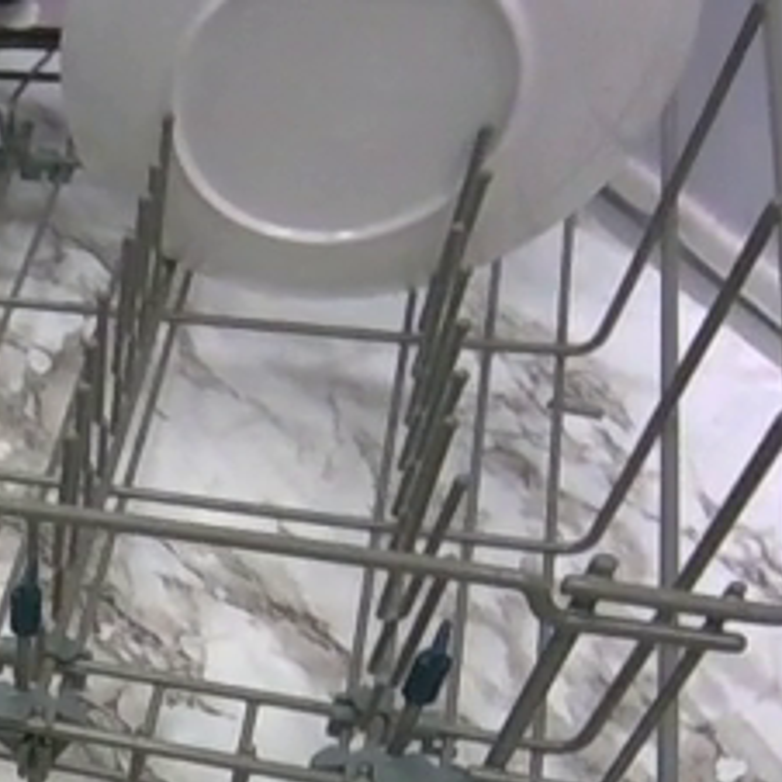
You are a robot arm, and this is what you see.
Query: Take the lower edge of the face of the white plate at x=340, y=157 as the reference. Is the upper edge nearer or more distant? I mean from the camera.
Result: nearer
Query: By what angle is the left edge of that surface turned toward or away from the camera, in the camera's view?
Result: away by 6°
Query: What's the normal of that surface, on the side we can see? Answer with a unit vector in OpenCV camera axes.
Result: [-0.08, 0.66, -0.75]
